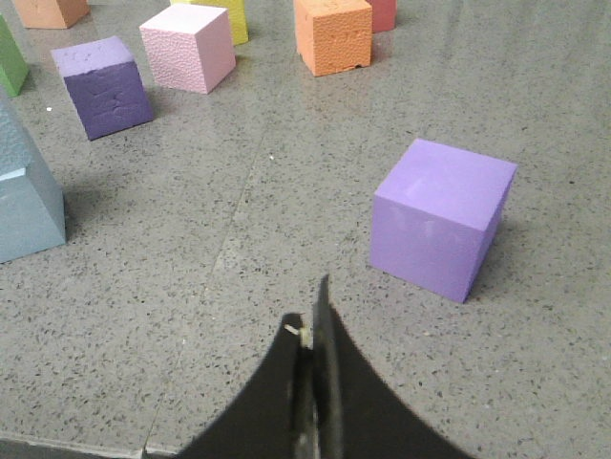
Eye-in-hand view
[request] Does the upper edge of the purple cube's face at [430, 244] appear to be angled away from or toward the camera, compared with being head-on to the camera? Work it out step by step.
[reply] Normal (right, down, forward): x=-0.53, y=0.62, z=-0.58
Result: toward the camera
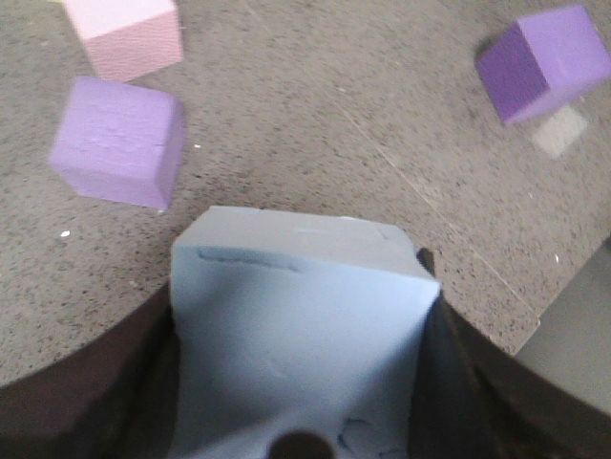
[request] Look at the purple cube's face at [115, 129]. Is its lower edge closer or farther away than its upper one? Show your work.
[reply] Normal (right, down, forward): x=0.18, y=-0.23, z=-0.96
Result: closer
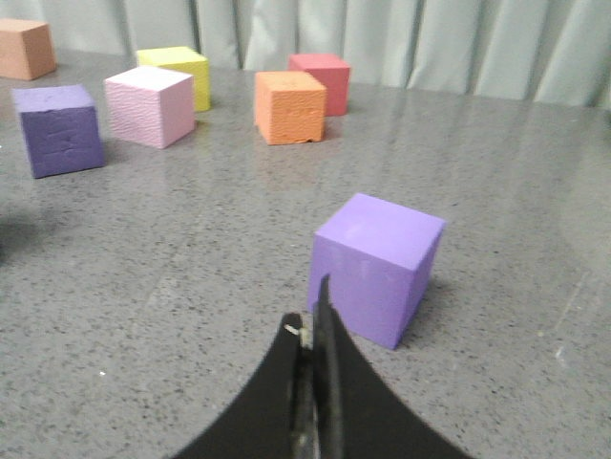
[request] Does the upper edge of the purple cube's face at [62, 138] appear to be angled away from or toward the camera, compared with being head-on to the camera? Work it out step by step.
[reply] Normal (right, down, forward): x=0.55, y=0.49, z=-0.67
Result: toward the camera
